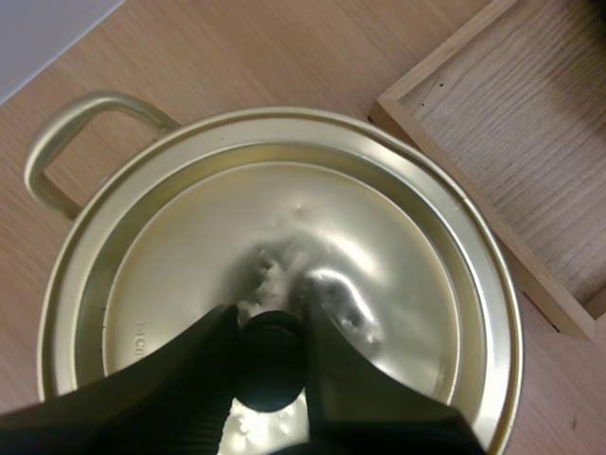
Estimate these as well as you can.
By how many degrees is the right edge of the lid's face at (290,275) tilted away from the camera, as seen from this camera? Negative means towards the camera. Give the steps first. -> Normal (right, down, forward): [-0.06, -0.04, -1.00]
Result: -5
